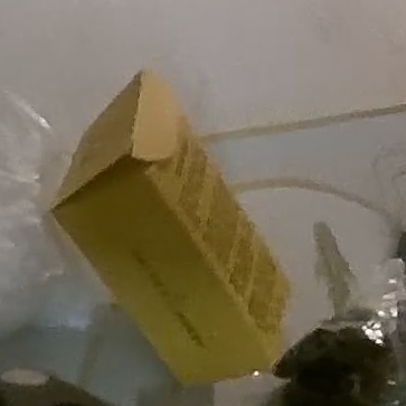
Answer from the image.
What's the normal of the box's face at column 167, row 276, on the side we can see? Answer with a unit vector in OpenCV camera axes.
(-0.11, 0.63, -0.77)
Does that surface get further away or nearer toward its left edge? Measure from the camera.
further away
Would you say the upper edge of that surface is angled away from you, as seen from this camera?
no
